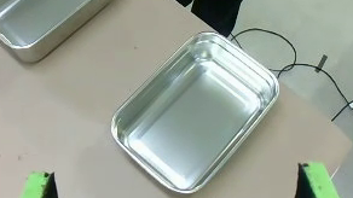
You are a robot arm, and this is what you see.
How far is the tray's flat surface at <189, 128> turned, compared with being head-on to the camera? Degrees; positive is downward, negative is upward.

-18

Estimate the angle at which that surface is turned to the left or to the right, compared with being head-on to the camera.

6 degrees right

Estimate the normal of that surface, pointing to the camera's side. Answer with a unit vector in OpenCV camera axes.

x=0.07, y=-0.37, z=-0.93

